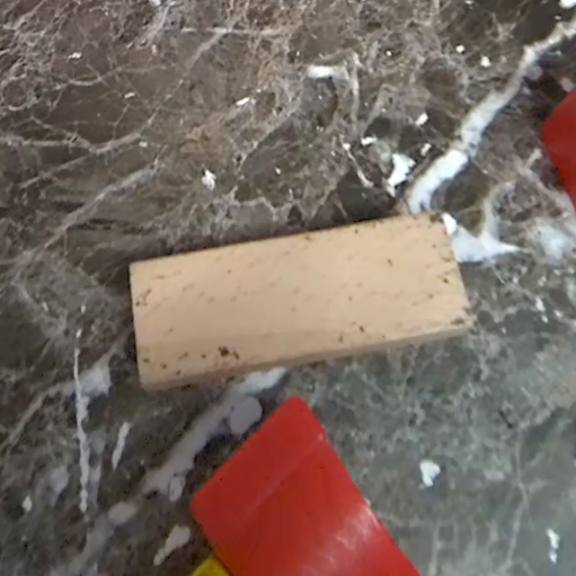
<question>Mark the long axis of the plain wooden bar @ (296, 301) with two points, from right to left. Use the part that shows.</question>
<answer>(460, 269) and (135, 332)</answer>
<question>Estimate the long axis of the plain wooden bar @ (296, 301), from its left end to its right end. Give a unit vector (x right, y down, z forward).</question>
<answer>x=0.98, y=-0.18, z=0.09</answer>
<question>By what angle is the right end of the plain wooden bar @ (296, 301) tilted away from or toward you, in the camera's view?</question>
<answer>6 degrees away.</answer>
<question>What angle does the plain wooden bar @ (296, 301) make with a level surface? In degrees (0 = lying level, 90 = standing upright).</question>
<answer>0 degrees.</answer>
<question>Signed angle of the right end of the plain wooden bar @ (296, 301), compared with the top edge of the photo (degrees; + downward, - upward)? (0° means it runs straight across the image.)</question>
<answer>-11</answer>
